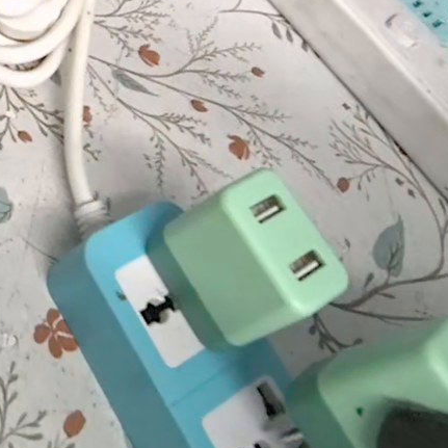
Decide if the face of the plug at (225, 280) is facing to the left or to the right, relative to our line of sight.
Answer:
Left.
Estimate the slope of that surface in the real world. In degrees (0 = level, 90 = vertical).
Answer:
90 deg.
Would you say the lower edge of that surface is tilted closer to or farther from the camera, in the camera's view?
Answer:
Farther.
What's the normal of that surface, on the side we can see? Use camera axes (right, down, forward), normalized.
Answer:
x=-0.63, y=0.39, z=-0.67
